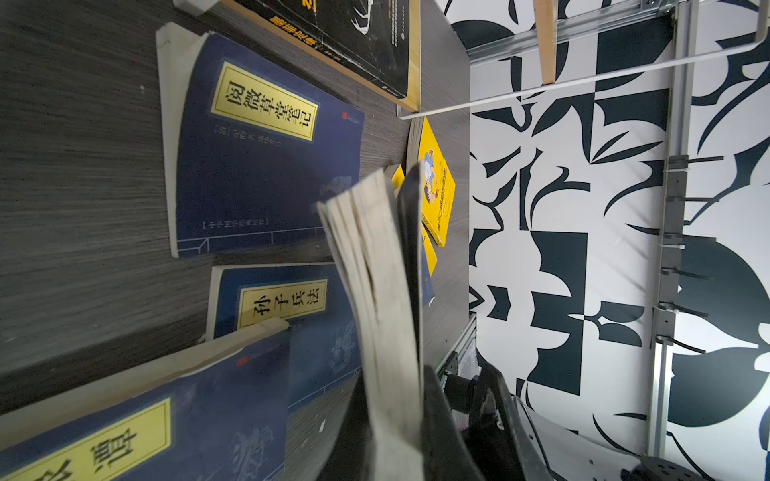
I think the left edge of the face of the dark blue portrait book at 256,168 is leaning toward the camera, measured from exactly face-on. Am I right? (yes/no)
Yes

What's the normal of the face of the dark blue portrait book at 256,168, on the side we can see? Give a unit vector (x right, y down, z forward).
(0.86, 0.23, -0.46)

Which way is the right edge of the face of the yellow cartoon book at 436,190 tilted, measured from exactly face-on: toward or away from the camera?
Away from the camera

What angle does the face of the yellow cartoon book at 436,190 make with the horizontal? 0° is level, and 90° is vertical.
3°

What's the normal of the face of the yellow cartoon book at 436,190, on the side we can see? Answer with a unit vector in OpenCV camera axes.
(0.87, 0.05, -0.49)

